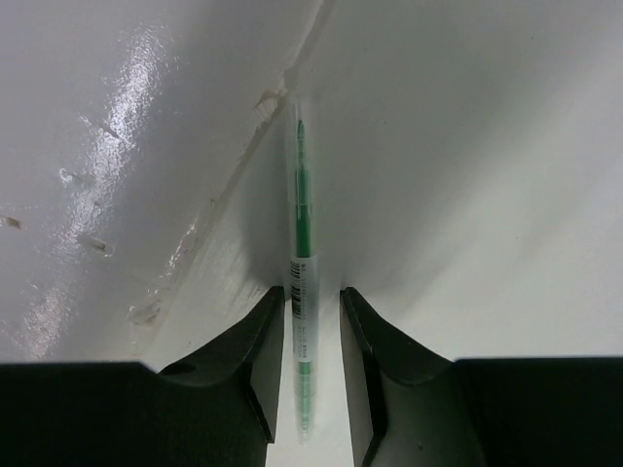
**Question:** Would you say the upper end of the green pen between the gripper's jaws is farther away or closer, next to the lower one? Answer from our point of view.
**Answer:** Closer

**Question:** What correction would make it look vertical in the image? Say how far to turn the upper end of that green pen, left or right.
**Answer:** Turn it right by 2 degrees

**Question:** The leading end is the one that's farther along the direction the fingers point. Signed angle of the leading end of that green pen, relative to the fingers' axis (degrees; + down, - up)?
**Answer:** -64

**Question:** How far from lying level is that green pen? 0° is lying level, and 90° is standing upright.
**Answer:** 4 degrees

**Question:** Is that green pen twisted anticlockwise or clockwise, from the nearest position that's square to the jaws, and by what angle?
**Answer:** Anticlockwise by 1 degree

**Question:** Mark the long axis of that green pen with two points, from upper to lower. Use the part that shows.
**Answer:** x=296, y=99 and x=309, y=440

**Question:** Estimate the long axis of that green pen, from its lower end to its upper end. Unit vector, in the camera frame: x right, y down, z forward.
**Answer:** (-0.02, -0.93, -0.38)

